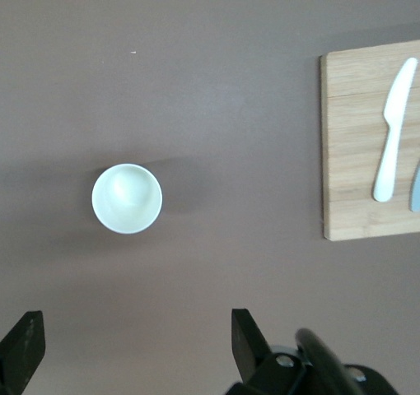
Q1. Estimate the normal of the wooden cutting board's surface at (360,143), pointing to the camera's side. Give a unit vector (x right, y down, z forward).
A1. [0.14, 0.20, -0.97]

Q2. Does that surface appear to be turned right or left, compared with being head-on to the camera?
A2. right

